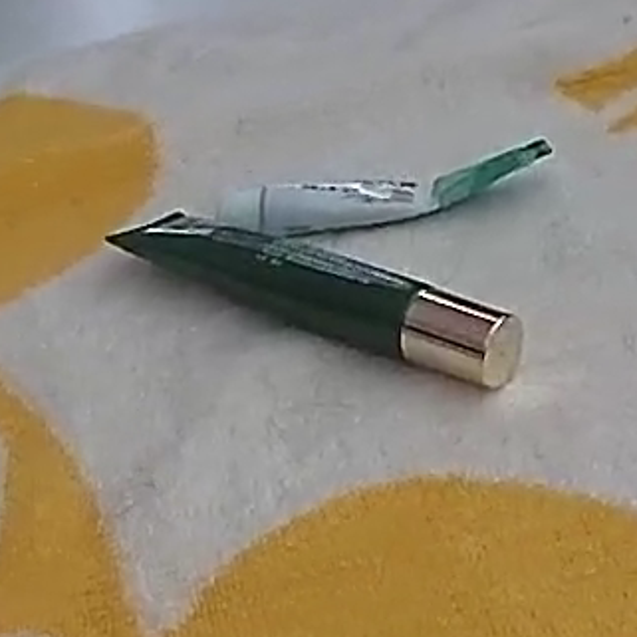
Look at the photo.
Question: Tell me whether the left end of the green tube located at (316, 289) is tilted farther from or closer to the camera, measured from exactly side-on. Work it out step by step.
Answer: Ends: left (115, 219); right (520, 357)
Axis, right to left (right, down, forward): [-0.75, -0.26, 0.61]
Result: farther from the camera

